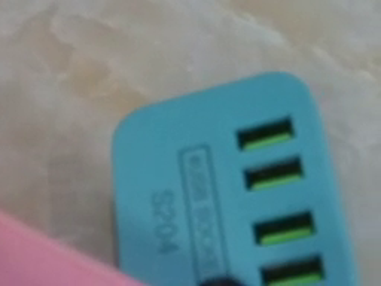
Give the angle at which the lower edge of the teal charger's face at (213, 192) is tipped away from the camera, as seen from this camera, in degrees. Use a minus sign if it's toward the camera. -10
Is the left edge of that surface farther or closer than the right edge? farther
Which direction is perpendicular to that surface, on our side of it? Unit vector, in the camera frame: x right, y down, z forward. x=-0.17, y=-0.23, z=-0.96
